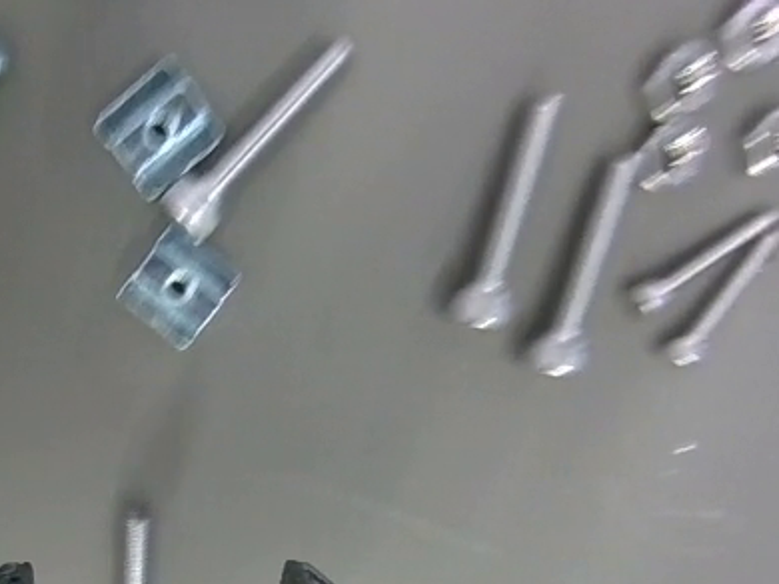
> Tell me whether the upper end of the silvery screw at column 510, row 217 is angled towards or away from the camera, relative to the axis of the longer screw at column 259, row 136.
Towards the camera
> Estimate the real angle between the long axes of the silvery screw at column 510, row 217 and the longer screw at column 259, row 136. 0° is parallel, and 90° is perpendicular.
33 deg
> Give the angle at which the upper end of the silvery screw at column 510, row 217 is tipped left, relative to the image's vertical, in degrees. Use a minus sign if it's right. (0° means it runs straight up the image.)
-18
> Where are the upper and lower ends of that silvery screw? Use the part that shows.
column 549, row 93 and column 475, row 328
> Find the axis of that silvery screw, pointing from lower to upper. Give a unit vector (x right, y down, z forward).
[0.25, -0.97, 0.02]
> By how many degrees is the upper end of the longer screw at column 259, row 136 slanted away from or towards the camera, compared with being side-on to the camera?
15 deg away from the camera
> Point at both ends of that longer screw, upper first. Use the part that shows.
column 350, row 41 and column 177, row 223
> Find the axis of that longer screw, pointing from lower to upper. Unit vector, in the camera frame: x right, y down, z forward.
[0.68, -0.69, 0.24]
